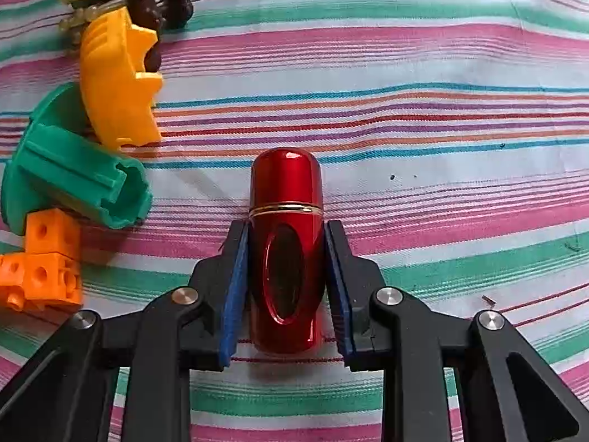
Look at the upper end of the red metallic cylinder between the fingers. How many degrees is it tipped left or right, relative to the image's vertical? Right by 3°
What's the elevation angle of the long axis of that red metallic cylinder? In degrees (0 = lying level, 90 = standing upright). 1°
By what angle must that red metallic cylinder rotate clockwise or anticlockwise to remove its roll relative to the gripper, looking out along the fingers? Turn it anticlockwise by 4°
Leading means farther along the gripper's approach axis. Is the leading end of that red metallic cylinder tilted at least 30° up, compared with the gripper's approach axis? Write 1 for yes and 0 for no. 1
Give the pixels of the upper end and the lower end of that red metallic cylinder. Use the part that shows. (293, 148) and (281, 353)
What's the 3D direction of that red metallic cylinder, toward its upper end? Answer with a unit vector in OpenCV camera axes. [0.05, -0.99, 0.13]
